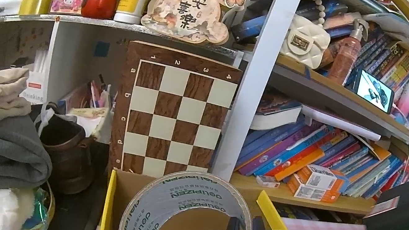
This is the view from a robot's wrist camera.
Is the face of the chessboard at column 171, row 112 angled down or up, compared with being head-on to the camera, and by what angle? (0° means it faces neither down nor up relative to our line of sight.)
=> 18 degrees down
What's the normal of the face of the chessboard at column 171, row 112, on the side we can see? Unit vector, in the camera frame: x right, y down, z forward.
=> [0.08, 0.31, -0.95]
